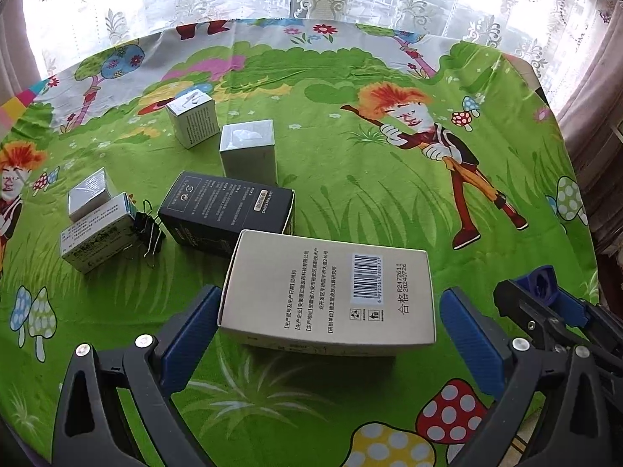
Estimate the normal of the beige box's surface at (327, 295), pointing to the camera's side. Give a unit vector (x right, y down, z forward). (0.05, -0.49, -0.87)
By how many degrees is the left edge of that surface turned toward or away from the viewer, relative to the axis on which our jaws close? Toward the viewer by 6 degrees
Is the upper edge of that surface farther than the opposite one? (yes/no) Yes
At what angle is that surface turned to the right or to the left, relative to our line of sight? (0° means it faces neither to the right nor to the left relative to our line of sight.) To the right by 6 degrees
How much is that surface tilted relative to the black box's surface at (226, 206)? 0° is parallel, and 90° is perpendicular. 0 degrees
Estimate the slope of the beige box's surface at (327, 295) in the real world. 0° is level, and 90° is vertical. 2 degrees
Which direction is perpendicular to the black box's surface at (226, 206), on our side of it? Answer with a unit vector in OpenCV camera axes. (0.04, -0.49, -0.87)
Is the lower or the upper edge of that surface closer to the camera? The lower edge
